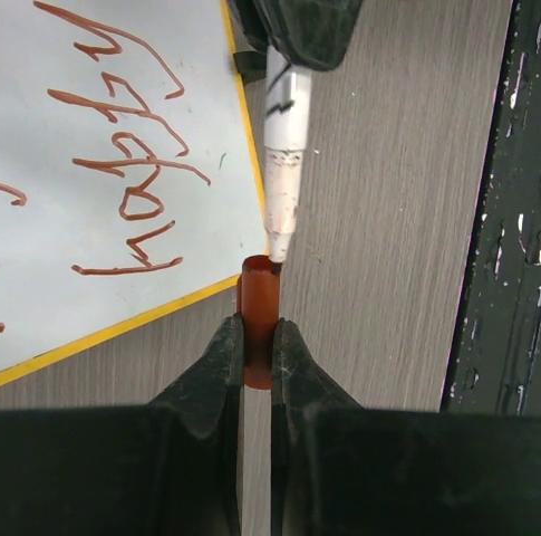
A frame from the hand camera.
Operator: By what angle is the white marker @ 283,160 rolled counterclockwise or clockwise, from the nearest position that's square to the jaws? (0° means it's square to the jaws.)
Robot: 2 degrees clockwise
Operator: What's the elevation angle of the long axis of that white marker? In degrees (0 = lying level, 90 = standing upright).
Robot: 23 degrees
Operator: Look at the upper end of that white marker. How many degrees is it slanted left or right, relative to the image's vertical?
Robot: 3 degrees right
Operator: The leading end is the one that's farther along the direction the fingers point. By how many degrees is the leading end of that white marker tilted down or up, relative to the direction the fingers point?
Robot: 70 degrees up
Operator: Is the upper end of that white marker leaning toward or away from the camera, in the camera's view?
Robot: toward
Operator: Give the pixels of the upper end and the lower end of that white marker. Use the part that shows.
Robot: 289,47 and 277,264
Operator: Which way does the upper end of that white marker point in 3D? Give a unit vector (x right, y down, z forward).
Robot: x=0.04, y=-0.87, z=-0.50
